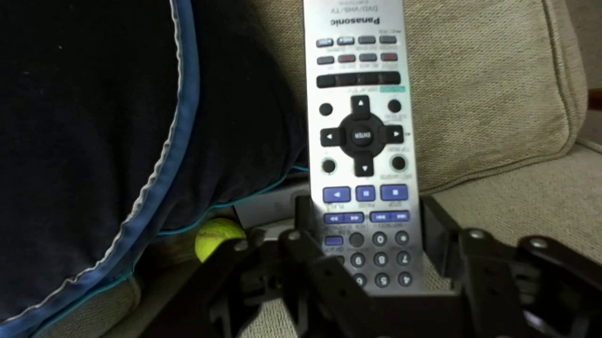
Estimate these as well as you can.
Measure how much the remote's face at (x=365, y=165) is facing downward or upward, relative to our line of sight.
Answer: 7 degrees upward
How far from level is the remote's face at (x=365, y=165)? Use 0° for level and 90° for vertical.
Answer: 22 degrees
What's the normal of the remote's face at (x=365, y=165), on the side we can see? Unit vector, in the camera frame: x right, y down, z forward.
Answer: [-0.06, -0.12, -0.99]
